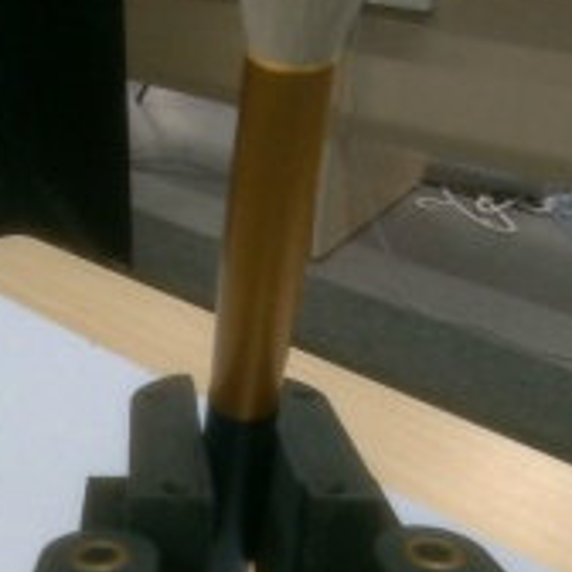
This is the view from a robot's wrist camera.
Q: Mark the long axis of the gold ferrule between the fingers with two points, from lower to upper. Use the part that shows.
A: (238, 418) and (288, 62)
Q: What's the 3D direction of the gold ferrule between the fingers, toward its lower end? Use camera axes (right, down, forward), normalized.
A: (-0.14, 0.89, 0.44)
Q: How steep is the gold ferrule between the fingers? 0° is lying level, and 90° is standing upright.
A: 84°
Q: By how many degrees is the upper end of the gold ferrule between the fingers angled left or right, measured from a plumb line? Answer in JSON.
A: {"direction": "right", "degrees": 4}
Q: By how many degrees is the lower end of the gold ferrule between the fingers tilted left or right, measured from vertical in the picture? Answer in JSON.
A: {"direction": "left", "degrees": 8}
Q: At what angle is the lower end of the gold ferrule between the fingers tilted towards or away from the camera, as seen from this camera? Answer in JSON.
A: {"direction": "away", "degrees": 25}
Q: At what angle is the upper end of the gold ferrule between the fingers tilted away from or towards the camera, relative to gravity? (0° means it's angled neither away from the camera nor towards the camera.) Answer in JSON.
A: {"direction": "away", "degrees": 4}
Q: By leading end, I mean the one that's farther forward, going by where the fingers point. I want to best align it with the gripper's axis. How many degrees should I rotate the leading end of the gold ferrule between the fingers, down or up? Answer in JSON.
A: {"turn": "up", "degrees": 73}
